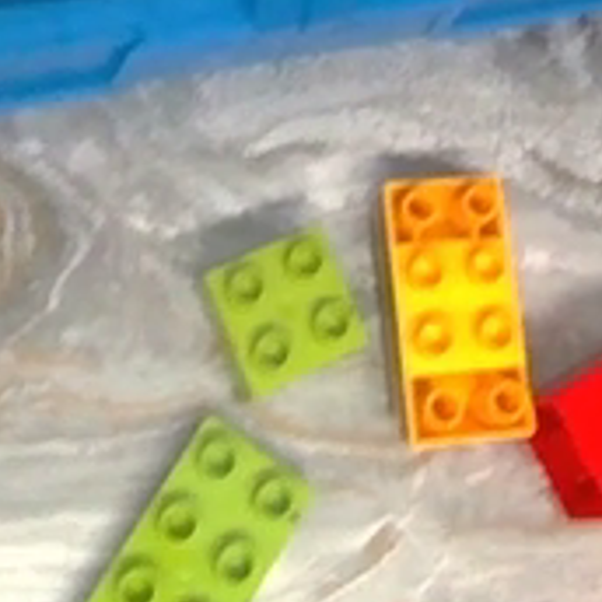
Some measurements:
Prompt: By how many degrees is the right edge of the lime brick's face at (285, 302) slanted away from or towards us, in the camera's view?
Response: 11 deg away

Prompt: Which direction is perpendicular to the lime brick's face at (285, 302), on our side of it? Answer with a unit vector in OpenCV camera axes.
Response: x=0.20, y=-0.13, z=-0.97

